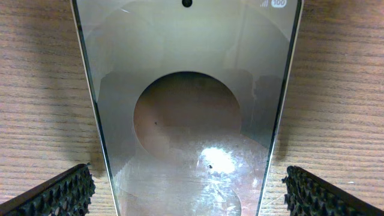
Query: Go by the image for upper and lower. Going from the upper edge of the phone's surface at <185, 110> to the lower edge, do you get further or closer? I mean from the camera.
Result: Further.
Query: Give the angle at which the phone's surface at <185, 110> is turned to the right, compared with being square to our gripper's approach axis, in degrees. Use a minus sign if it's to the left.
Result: 1
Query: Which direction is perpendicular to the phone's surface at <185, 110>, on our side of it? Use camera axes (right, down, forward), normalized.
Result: x=0.02, y=0.39, z=-0.92
